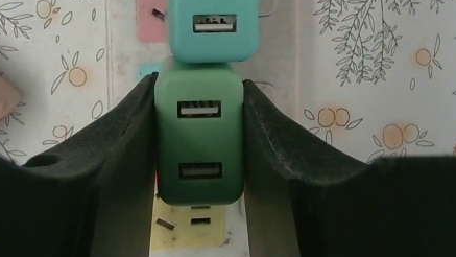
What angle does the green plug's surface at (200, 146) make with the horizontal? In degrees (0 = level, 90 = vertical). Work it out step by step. Normal (right, down, forward): x=0.09, y=0.27, z=-0.96
Up: x=0.17, y=0.26, z=-0.95
Result: 5 degrees
